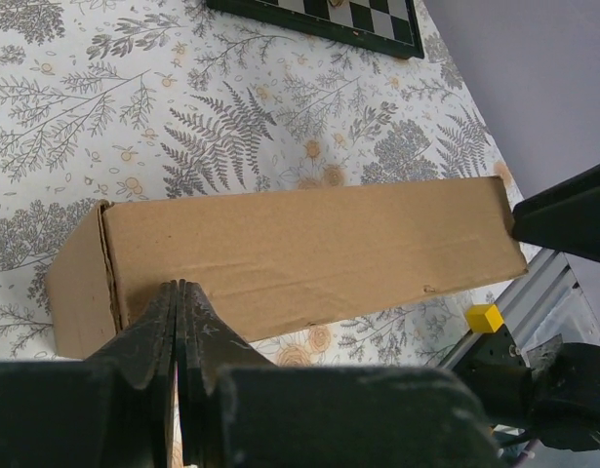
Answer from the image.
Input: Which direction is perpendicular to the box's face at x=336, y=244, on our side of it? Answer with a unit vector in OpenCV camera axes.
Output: x=0.61, y=-0.25, z=-0.75
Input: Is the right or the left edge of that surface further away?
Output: The right edge
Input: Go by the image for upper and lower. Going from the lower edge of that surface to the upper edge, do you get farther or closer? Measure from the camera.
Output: Farther
